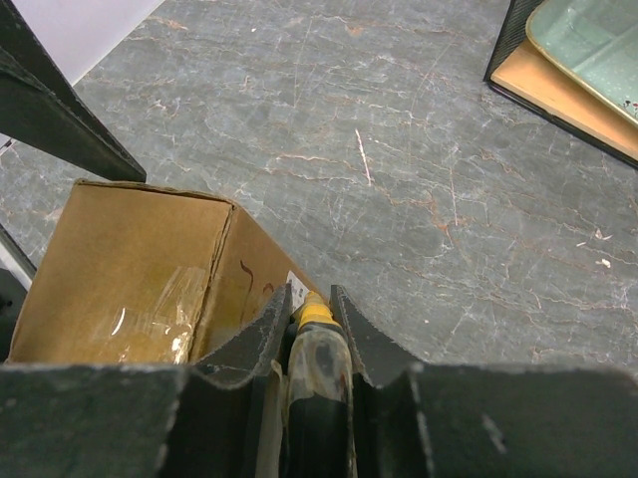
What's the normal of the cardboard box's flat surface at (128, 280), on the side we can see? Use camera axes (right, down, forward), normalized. (-0.19, -0.32, -0.93)
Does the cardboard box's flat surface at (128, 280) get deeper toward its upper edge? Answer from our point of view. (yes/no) Yes
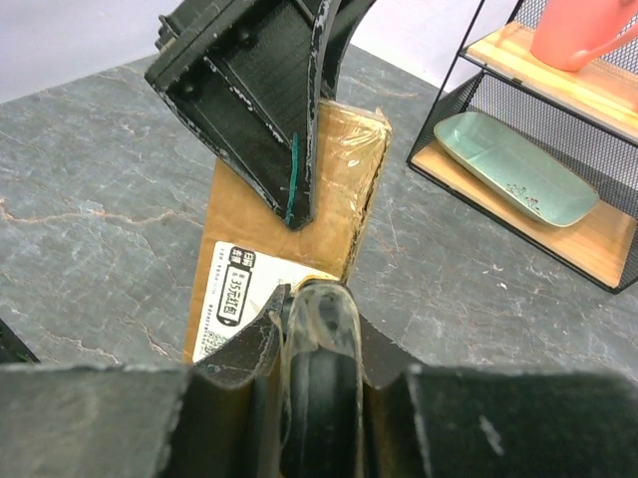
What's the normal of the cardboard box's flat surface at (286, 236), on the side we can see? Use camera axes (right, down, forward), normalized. (-0.12, 0.32, -0.94)
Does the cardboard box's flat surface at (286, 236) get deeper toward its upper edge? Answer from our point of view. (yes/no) No
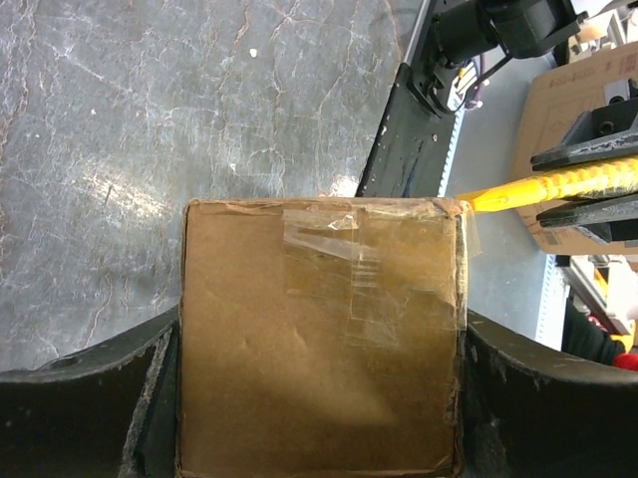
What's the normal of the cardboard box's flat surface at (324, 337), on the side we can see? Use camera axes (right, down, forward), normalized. (0.00, -0.04, -1.00)
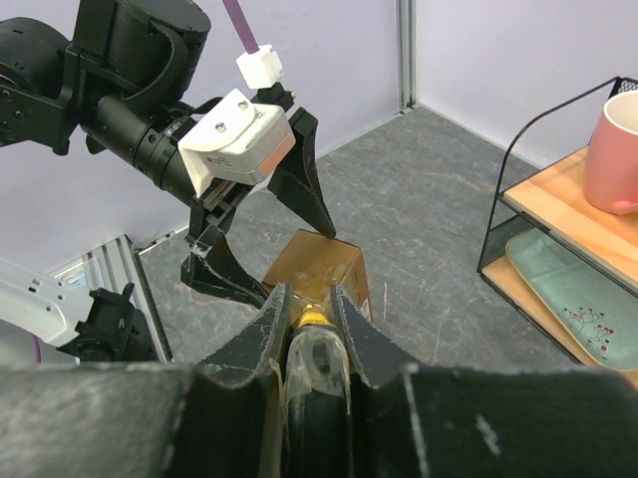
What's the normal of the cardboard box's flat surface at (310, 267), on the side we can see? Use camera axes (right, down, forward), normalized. (-0.21, -0.67, -0.71)
